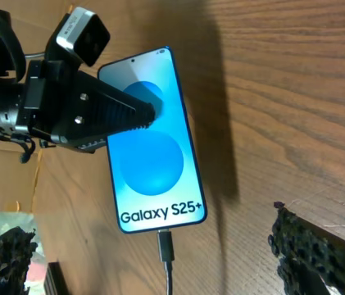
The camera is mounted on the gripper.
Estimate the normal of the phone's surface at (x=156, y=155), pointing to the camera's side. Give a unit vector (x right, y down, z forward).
x=-0.19, y=-0.13, z=-0.97
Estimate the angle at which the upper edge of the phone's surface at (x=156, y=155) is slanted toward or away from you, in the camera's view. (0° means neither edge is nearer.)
6° away
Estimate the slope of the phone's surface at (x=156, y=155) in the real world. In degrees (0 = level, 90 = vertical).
40°
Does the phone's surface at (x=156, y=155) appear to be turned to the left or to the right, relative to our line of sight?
Left
